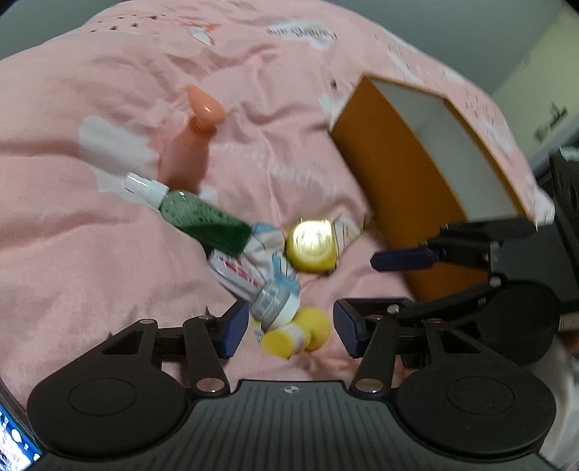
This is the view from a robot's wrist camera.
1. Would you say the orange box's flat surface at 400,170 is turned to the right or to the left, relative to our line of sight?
left
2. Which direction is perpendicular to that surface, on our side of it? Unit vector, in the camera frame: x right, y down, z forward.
x=-0.88, y=0.21, z=-0.43
